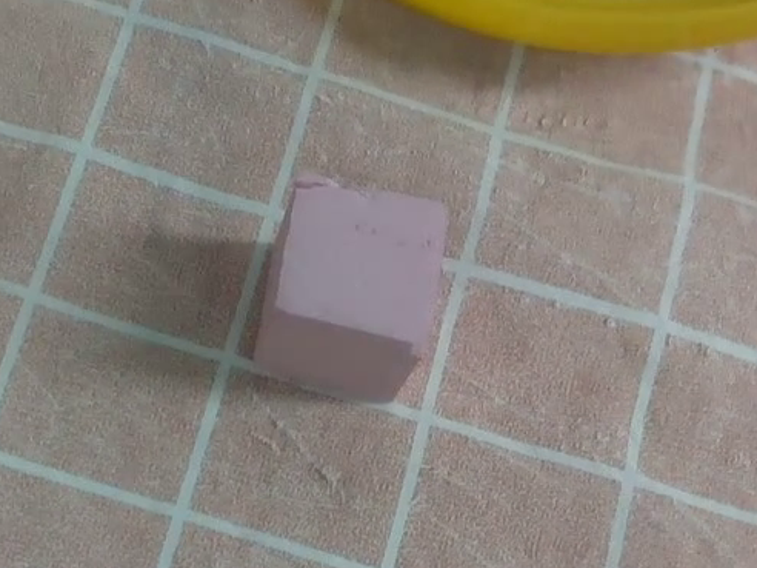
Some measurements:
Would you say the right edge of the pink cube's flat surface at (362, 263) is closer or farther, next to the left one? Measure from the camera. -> farther
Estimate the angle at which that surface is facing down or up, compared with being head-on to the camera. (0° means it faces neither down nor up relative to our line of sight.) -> 28 deg up
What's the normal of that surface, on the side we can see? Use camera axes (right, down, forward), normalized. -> [0.24, -0.44, -0.86]
